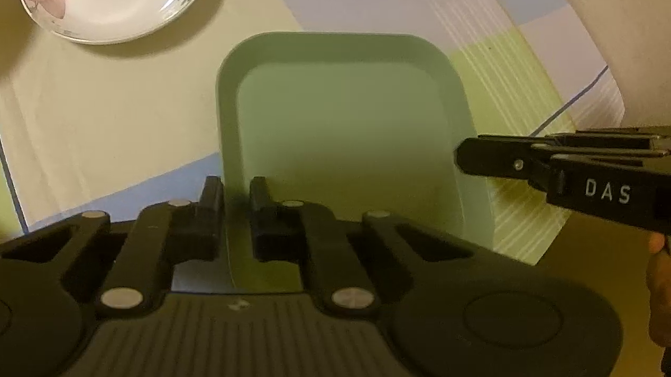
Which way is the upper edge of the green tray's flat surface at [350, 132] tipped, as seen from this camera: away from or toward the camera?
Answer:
away from the camera
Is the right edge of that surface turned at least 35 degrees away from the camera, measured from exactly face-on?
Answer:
no
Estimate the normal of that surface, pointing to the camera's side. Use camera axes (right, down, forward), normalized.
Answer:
(0.32, -0.13, -0.94)
